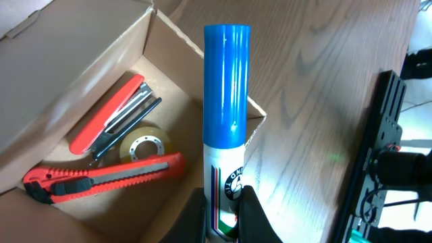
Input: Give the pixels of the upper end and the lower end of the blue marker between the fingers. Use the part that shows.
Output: [231, 24] and [218, 242]
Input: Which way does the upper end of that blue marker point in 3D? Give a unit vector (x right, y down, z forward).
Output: (0.05, -0.98, -0.18)
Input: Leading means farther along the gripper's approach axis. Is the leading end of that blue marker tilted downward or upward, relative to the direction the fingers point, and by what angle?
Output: Up by 74°
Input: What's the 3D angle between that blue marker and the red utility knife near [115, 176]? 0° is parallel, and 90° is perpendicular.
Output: 82°
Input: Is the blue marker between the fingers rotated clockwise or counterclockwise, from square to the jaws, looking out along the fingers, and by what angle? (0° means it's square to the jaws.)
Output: CW by 3°
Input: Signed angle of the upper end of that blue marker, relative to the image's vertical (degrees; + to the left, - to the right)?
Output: -3
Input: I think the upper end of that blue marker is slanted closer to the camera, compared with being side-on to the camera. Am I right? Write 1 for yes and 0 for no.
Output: 1
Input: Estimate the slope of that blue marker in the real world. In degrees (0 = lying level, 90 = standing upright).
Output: 14°
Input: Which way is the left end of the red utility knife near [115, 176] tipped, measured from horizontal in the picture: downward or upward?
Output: Down
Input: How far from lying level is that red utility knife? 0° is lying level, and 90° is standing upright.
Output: 8°
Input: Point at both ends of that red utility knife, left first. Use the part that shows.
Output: [23, 195] and [185, 162]
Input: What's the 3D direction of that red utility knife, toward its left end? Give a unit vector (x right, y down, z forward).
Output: (-0.95, 0.15, -0.28)
